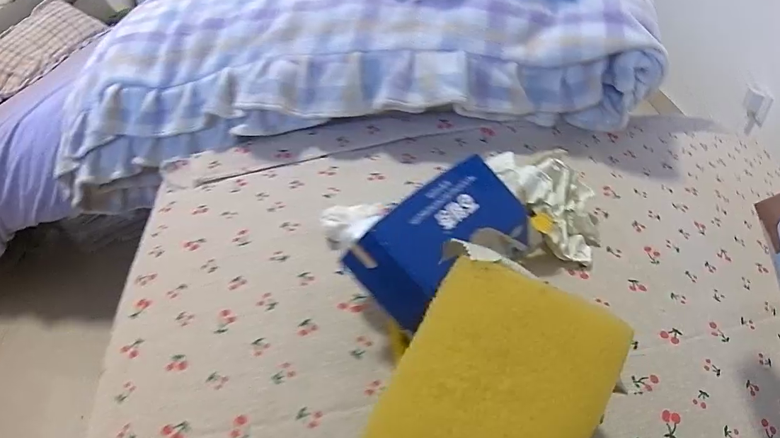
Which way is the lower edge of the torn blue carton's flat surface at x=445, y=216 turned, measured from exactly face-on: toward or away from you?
toward

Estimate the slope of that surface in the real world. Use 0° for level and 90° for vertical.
33°

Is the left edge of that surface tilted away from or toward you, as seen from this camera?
toward

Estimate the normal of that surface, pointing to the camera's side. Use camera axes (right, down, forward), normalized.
[0.38, -0.46, -0.80]

